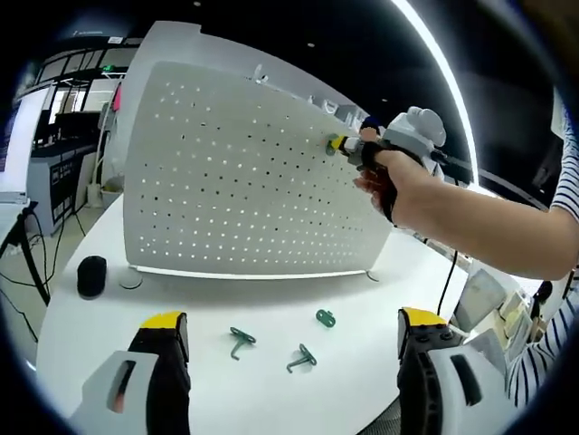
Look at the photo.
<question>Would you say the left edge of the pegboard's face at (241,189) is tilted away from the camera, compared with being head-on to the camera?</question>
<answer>No.</answer>
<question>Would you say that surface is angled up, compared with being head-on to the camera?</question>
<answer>No.</answer>
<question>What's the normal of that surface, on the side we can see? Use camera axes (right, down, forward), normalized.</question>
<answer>x=0.42, y=0.41, z=-0.81</answer>
